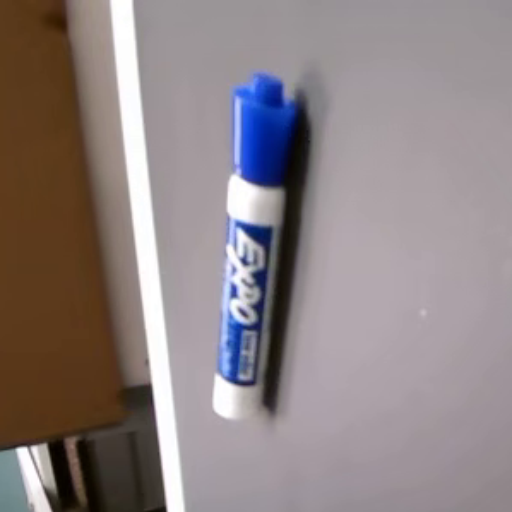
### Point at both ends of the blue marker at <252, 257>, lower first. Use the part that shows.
<238, 419> and <267, 75>

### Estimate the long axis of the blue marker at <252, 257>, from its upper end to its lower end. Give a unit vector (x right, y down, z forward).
x=-0.11, y=0.84, z=0.53

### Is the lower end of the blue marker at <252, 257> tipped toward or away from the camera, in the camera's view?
Away

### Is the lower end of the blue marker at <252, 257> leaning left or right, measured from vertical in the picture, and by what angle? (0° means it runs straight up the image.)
Left by 5 deg

